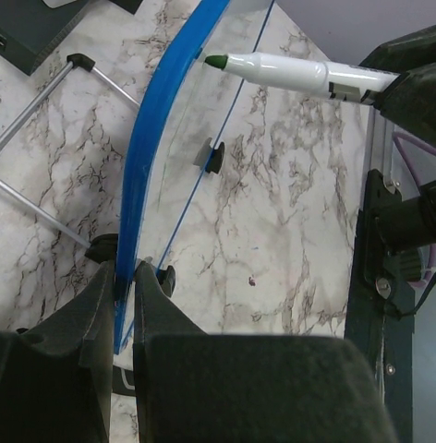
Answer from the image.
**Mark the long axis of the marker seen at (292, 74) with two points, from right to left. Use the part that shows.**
(390, 92) and (205, 57)

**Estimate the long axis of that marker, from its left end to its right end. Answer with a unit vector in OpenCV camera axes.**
x=0.92, y=0.08, z=0.39

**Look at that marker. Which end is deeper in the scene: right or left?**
Right.

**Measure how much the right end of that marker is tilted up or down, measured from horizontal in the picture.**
11° down.

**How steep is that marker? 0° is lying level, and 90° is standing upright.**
17°.

